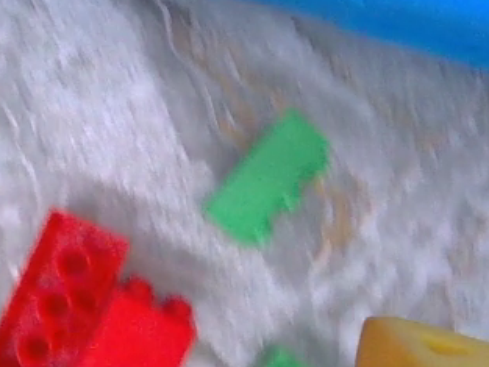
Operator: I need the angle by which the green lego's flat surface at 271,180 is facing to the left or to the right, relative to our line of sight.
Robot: right by 10°
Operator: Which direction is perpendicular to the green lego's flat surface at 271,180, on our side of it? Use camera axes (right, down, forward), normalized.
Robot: (0.14, -0.07, -0.99)
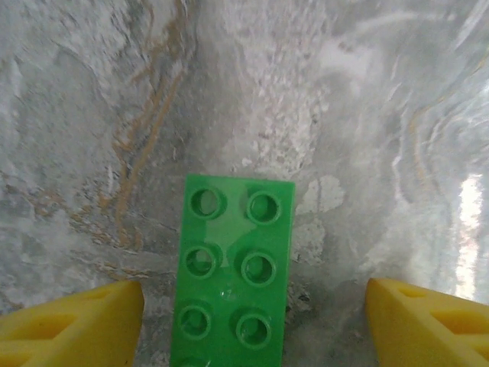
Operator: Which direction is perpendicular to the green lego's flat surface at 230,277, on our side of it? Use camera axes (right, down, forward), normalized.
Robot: (-0.14, -0.05, -0.99)
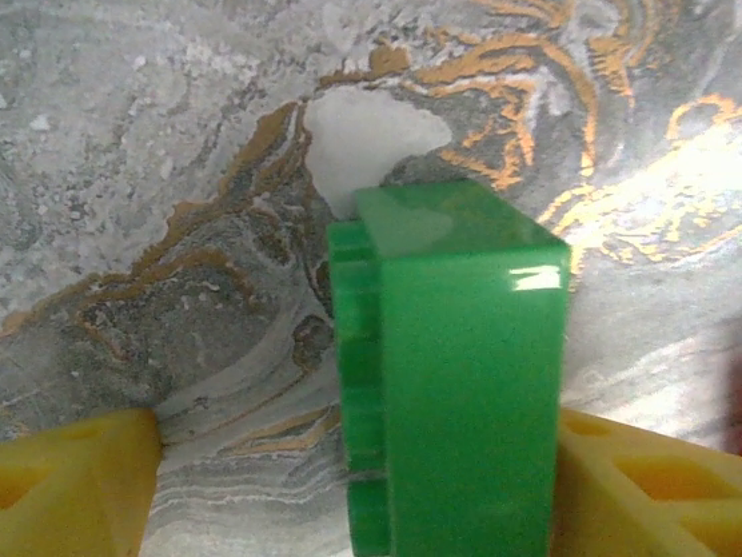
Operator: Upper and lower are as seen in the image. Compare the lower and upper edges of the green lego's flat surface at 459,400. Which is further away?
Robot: lower
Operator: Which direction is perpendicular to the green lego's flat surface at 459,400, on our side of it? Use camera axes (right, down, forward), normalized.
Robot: (0.10, 0.40, -0.91)
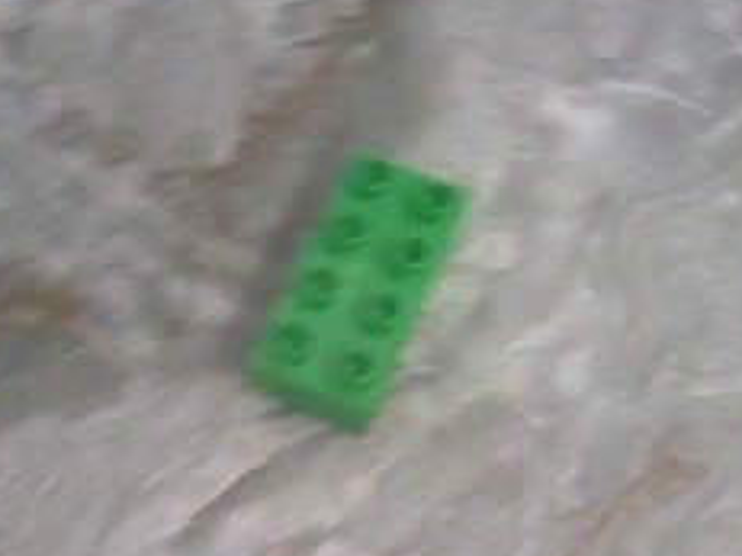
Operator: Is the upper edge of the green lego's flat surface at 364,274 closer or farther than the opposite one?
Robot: farther
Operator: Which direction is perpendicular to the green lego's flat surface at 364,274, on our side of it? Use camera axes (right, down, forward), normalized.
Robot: (0.05, -0.43, -0.90)
